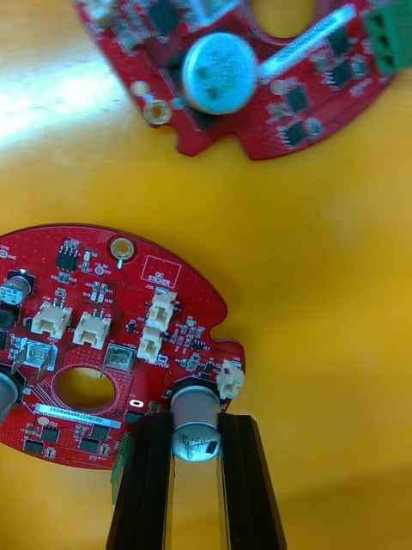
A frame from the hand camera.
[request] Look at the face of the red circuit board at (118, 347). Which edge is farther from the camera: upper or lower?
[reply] the lower edge
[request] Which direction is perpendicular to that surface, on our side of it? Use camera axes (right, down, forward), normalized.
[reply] [0.10, 0.35, -0.93]
